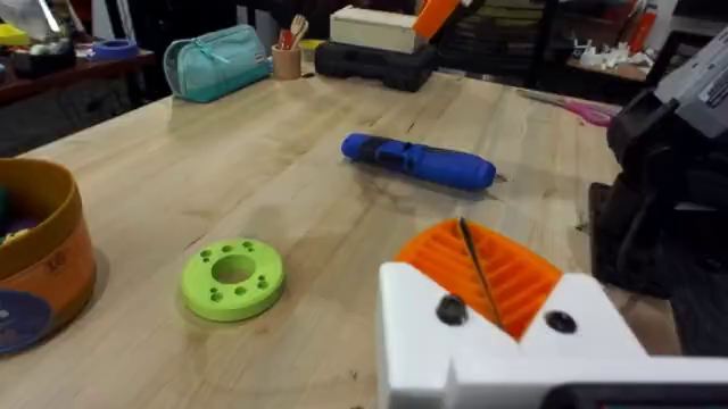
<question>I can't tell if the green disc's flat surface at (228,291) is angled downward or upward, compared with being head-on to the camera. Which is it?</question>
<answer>Upward.</answer>
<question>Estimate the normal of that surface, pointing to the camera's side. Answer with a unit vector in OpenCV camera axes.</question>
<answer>[0.07, -0.82, -0.57]</answer>
